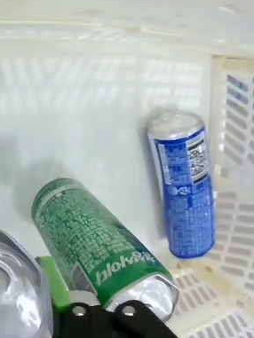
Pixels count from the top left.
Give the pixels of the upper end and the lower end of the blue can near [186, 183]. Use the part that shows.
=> [175, 110] and [191, 258]
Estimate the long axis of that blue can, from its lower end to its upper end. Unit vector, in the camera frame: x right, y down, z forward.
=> x=-0.20, y=-0.88, z=-0.43
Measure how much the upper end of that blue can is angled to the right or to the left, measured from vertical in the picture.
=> Left by 6°
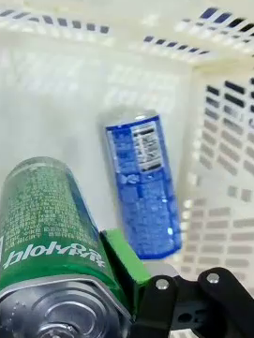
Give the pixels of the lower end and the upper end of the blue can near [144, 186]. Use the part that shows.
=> [158, 259] and [128, 113]
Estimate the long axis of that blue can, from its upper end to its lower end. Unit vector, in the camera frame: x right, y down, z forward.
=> x=0.22, y=0.95, z=0.21
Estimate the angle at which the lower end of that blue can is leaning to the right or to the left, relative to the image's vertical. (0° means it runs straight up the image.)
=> Right by 12°
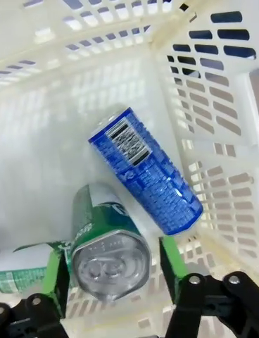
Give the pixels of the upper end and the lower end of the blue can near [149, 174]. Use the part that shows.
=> [109, 121] and [188, 228]
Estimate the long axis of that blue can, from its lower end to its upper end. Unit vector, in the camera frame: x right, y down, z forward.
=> x=-0.60, y=-0.77, z=-0.20
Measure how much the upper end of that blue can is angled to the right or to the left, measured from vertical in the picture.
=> Left by 37°
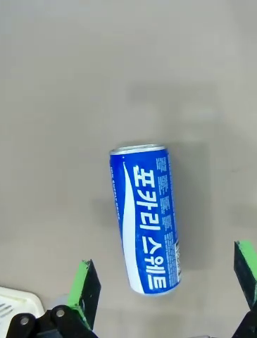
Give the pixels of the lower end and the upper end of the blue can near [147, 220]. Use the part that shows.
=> [157, 294] and [138, 145]
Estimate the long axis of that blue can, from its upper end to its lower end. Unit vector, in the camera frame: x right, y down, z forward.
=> x=0.12, y=0.98, z=0.16
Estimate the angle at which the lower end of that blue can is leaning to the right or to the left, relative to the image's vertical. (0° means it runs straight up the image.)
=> Right by 7°
